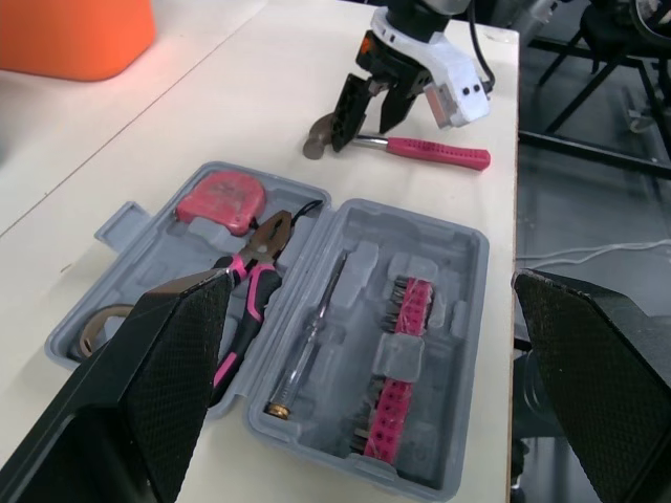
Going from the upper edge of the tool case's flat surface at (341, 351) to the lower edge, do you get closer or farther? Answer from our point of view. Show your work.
Normal (right, down, forward): (0.04, -0.60, -0.80)
Result: closer

